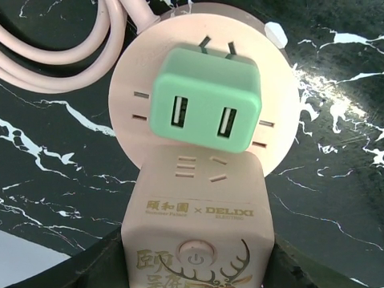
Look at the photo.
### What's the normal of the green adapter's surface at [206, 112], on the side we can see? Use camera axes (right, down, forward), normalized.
x=-0.15, y=0.44, z=-0.88

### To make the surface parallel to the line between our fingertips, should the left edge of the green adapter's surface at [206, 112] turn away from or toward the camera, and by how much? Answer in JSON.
{"turn": "toward", "degrees": 7}

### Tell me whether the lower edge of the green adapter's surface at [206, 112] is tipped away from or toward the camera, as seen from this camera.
Away.

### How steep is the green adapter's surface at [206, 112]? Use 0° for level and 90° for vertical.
3 degrees.

